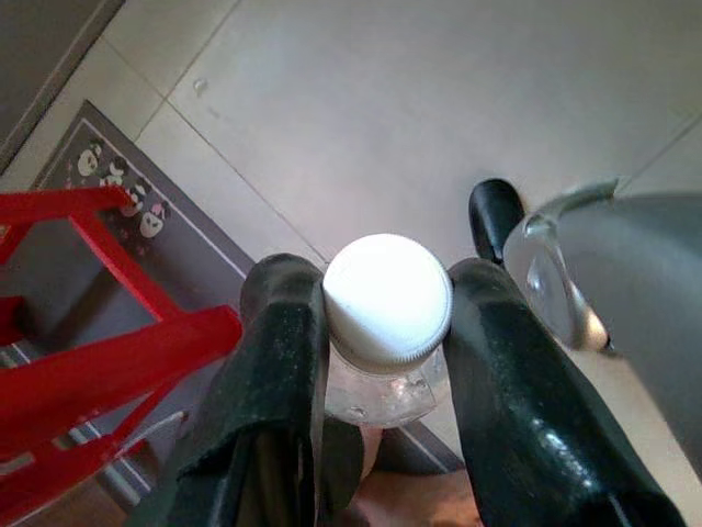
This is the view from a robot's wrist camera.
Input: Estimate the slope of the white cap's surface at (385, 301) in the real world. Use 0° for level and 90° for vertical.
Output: 25°.
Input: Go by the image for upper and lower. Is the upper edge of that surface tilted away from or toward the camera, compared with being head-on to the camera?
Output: Away from the camera.
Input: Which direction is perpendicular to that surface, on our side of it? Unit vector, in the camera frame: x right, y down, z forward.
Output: [-0.04, -0.29, -0.96]
